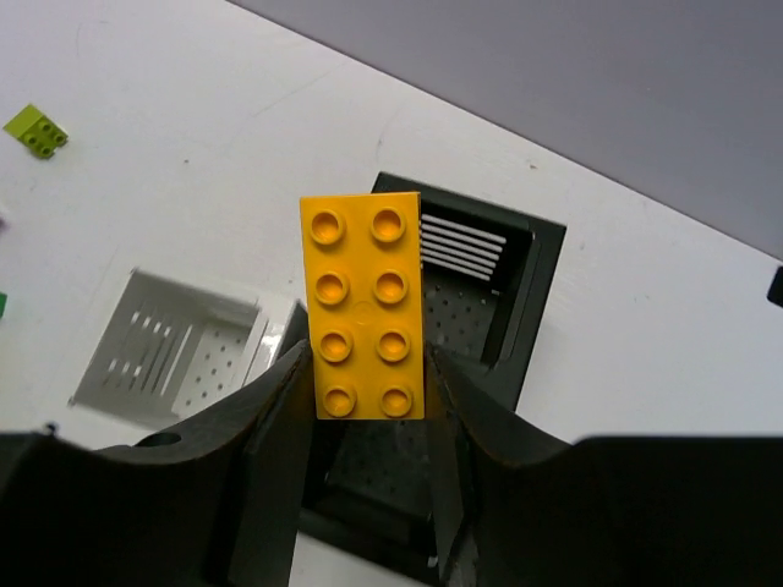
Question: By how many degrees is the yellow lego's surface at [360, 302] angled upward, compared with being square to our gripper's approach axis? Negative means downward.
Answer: 43

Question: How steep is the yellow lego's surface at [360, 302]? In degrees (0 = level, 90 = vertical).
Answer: 25°

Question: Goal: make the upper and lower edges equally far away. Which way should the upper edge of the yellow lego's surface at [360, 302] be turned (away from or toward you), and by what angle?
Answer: turn it 8° away from me

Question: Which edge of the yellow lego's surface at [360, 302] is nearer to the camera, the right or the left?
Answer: the right edge

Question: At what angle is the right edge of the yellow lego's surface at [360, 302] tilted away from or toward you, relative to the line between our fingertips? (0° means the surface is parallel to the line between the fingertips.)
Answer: 5° toward me

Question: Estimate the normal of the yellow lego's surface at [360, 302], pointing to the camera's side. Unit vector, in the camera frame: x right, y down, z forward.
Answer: (-0.10, 0.12, -0.99)

